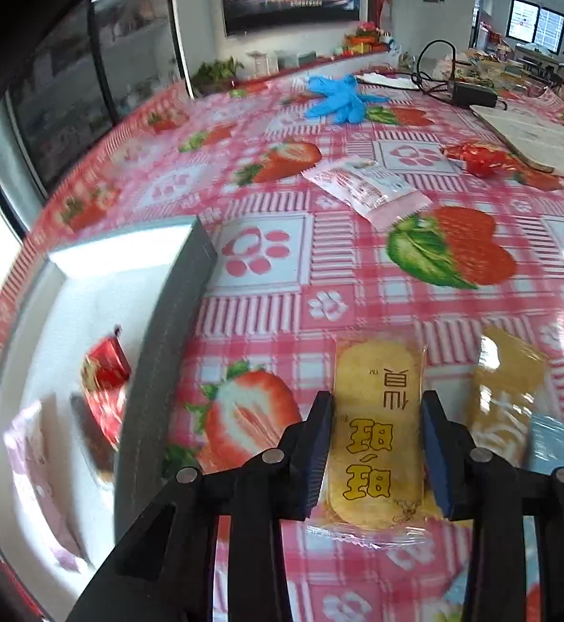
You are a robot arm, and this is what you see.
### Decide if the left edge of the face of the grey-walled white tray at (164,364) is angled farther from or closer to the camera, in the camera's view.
closer to the camera

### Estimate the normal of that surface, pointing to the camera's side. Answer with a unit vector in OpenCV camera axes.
[0.97, 0.03, -0.25]

